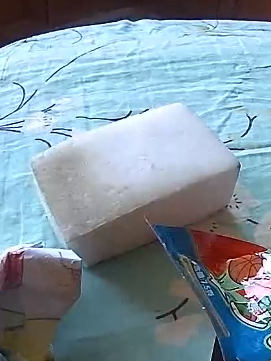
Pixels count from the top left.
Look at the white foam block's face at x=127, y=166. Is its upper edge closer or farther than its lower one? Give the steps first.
Normal (right, down, forward): x=-0.01, y=-0.66, z=-0.75
Result: Farther
